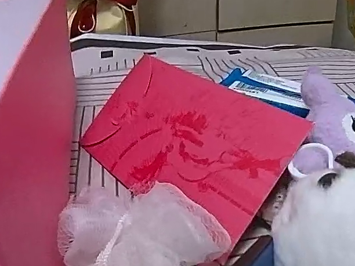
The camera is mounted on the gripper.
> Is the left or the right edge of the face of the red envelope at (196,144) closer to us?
Right.
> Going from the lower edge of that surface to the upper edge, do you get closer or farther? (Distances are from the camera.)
Farther.
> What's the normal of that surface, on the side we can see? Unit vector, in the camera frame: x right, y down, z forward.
x=-0.55, y=-0.49, z=-0.68
